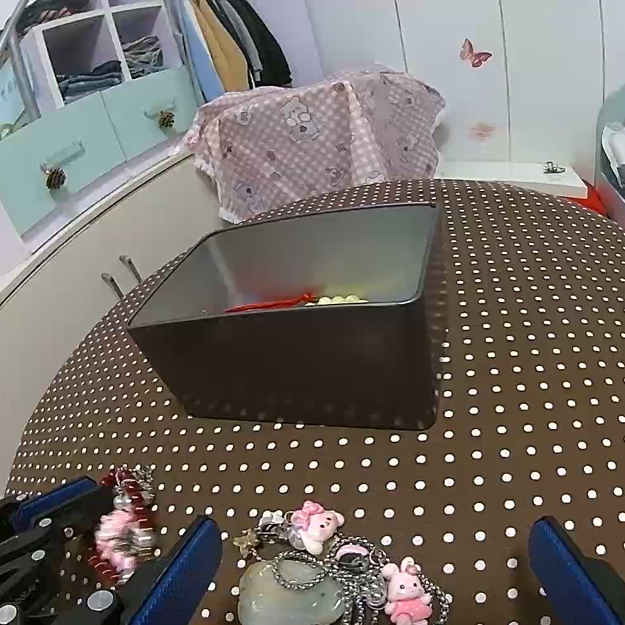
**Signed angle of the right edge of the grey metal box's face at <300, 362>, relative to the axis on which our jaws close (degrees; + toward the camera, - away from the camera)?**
11

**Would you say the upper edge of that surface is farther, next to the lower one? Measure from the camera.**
No.

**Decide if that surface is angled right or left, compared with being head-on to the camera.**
Left.

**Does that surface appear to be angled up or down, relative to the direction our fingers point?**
Down.

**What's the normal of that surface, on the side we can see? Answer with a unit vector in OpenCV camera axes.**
[-0.29, 0.61, -0.74]

